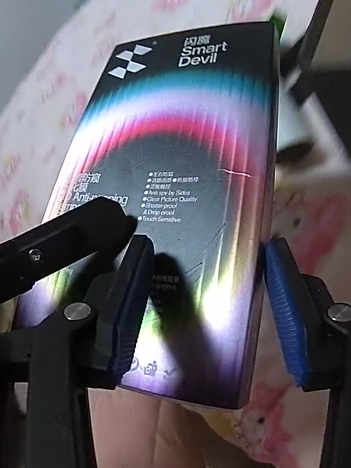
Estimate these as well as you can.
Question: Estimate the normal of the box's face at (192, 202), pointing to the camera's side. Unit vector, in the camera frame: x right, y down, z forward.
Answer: (-0.36, -0.31, -0.88)

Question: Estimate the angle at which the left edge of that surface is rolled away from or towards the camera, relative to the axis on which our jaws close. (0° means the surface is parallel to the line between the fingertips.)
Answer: Away from the camera by 16°.

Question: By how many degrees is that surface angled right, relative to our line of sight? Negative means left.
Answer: -20

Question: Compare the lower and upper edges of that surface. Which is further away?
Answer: The upper edge.

